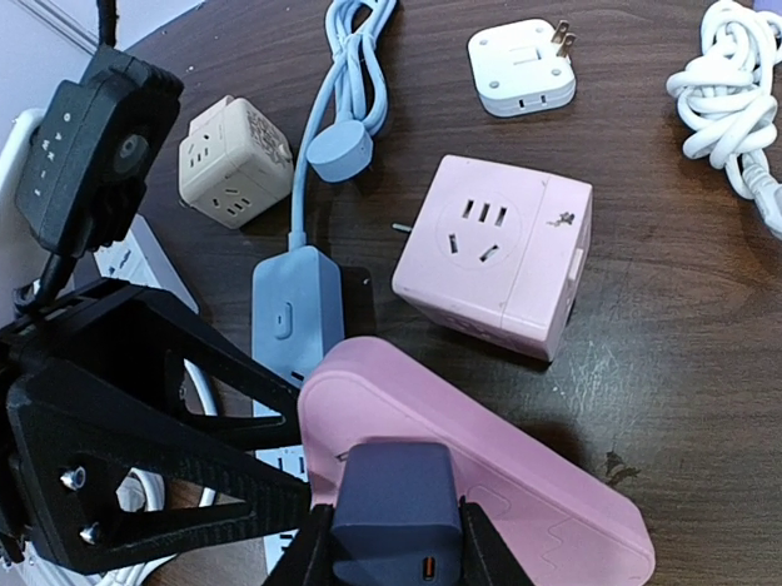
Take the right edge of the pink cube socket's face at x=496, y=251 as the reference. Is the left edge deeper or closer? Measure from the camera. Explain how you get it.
Normal (right, down, forward): x=-0.40, y=-0.29, z=-0.87
Result: deeper
